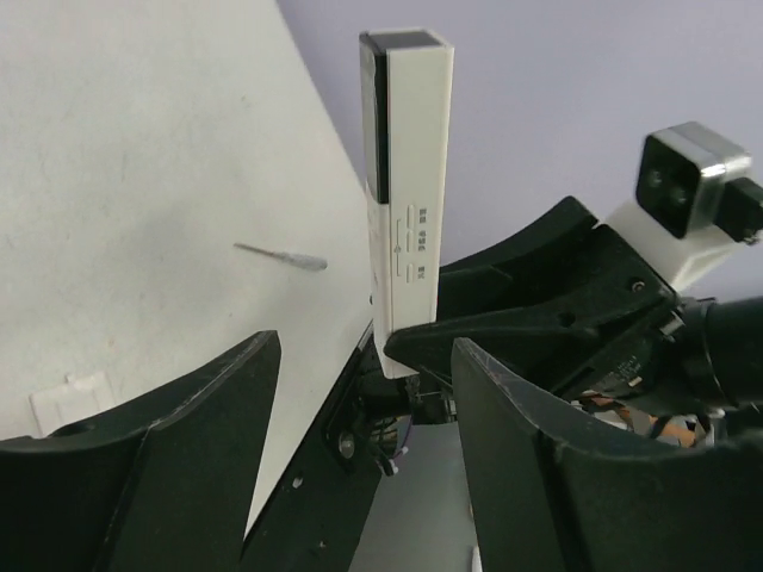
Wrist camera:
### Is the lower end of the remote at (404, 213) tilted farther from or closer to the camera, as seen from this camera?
Farther.

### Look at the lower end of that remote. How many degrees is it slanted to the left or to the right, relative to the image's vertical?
Left by 1 deg.

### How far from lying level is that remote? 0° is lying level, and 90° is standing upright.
27 deg.

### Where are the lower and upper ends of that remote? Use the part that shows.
(403, 378) and (406, 29)

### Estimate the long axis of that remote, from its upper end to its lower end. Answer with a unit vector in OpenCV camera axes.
x=0.02, y=0.76, z=0.65

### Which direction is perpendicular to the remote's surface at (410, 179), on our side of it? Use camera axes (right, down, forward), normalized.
x=0.21, y=0.63, z=-0.75

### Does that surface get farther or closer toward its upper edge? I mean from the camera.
Closer.

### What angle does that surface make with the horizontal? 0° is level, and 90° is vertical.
69 deg.

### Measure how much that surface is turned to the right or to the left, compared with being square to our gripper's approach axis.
Right by 13 deg.

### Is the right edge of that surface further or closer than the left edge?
Further.

